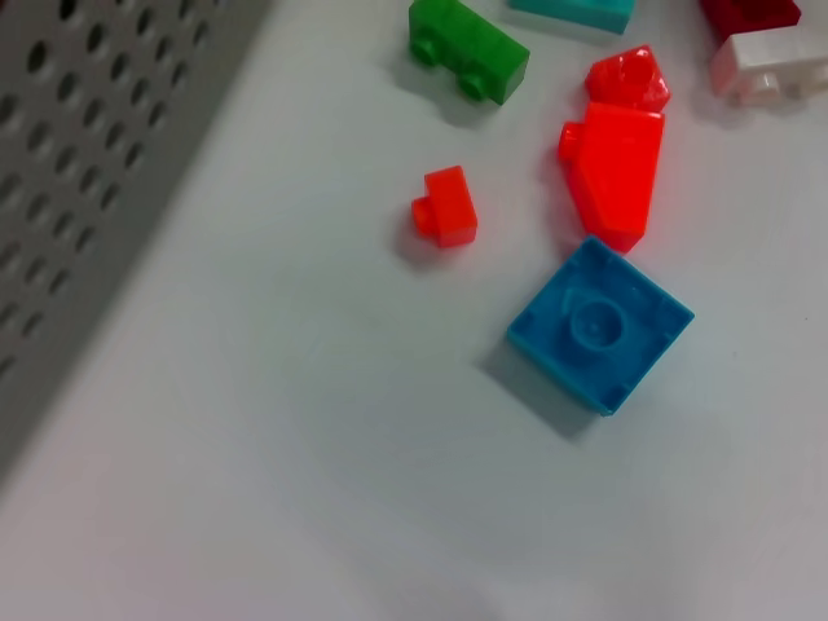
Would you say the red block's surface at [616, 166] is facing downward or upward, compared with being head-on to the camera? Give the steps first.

Normal (right, down, forward): [-0.05, -0.21, -0.98]
Result: up

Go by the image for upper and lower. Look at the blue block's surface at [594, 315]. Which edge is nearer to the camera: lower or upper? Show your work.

Normal (right, down, forward): [-0.08, -0.21, -0.98]
Result: lower

